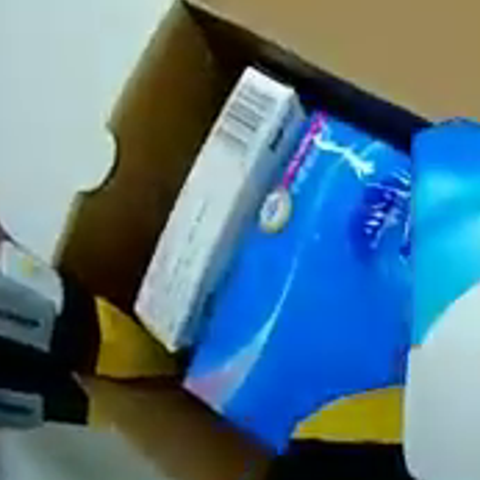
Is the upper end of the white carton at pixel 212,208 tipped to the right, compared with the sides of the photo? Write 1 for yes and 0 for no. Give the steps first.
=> Ends: upper 283,84; lower 154,338
Result: 1
